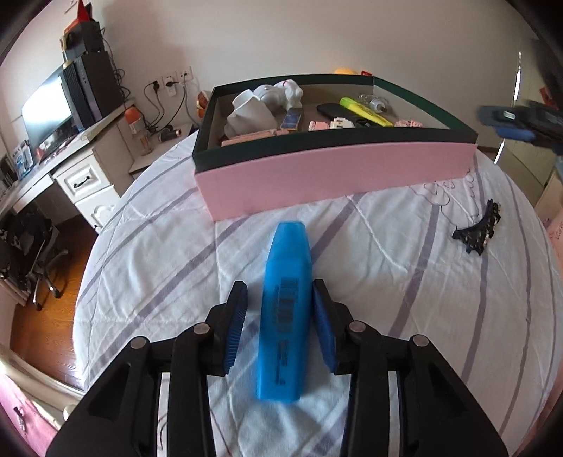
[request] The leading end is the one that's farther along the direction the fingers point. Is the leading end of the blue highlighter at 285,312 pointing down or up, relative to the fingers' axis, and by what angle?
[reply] Up by 46°.
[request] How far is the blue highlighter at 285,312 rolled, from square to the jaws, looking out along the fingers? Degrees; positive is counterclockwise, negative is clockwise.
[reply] -7
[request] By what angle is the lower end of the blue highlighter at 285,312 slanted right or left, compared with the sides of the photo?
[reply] Left by 5°.
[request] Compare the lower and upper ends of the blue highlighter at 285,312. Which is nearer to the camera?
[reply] Lower.
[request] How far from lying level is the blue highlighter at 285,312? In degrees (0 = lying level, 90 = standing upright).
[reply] 10°.
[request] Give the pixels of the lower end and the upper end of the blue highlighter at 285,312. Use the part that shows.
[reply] 277,401 and 291,221
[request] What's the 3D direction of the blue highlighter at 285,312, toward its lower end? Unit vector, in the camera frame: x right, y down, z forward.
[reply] [-0.08, 0.86, -0.50]
